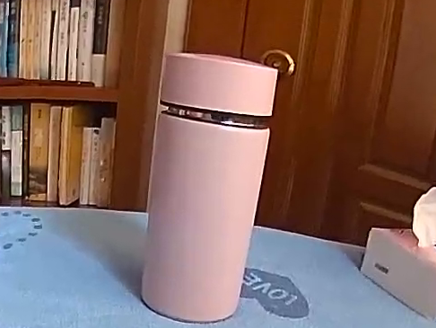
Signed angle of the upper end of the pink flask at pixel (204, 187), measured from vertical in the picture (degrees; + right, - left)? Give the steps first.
Ends: upper (217, 55); lower (189, 321)
Result: 6

